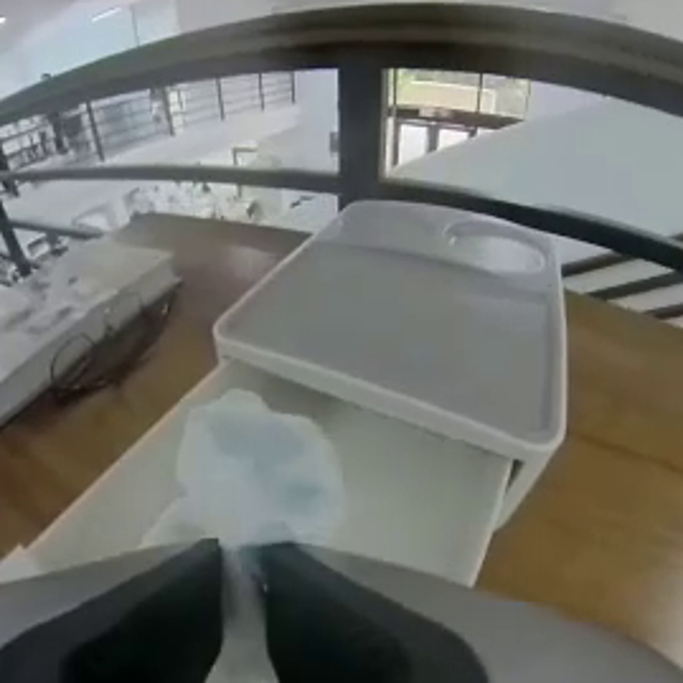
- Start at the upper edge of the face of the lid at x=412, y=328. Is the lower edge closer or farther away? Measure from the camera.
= closer
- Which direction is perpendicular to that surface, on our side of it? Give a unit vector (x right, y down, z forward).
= x=0.04, y=-0.77, z=-0.64
